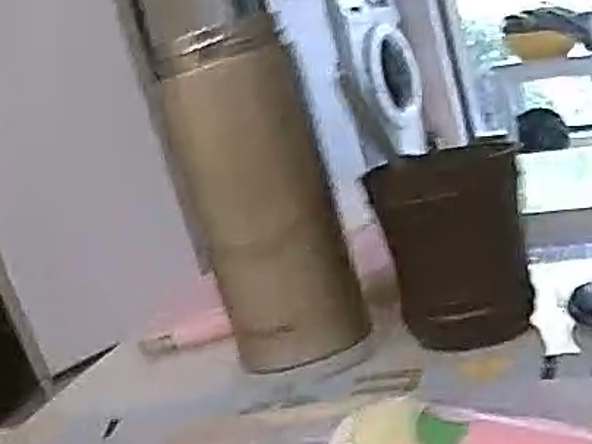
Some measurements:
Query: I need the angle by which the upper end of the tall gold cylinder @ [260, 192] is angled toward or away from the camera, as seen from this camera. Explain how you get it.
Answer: Ends: upper [214, 25]; lower [309, 361]
Axis, lower to upper (right, down, forward): [-0.27, -0.95, -0.16]
Result: 7° toward.
